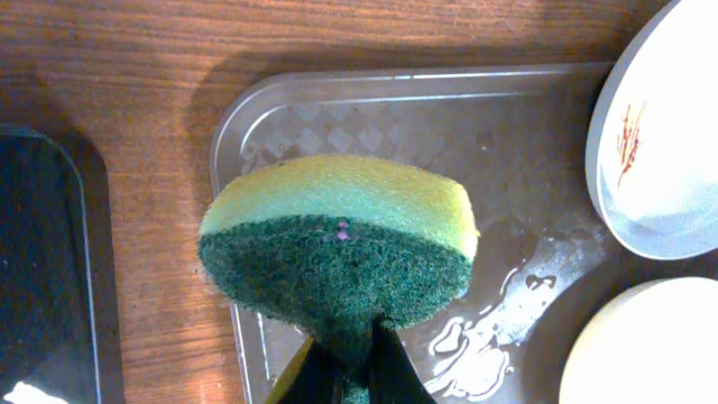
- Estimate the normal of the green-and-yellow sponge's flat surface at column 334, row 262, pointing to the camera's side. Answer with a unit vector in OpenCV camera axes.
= (-0.03, 0.66, -0.75)
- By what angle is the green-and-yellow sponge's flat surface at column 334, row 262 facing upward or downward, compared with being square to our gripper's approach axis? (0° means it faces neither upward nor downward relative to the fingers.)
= 15 degrees downward.
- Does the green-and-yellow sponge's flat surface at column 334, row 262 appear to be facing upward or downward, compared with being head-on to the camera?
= Downward.
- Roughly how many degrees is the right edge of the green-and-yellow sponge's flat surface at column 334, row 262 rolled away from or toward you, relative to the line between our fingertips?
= 1 degree toward me.
